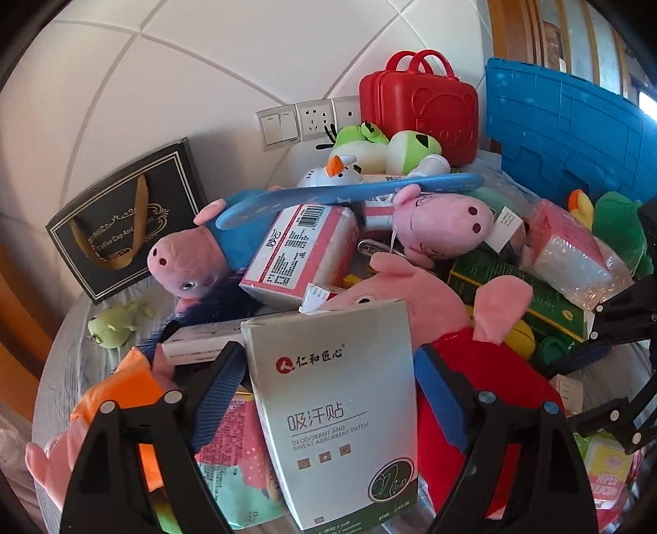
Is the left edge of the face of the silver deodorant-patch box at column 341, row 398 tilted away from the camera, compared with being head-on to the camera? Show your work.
Normal (right, down, forward): x=0.34, y=-0.14, z=-0.93
Result: no

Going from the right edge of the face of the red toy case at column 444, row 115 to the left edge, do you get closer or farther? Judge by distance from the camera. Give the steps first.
Normal (right, down, forward): x=0.43, y=0.51, z=-0.74
Result: closer

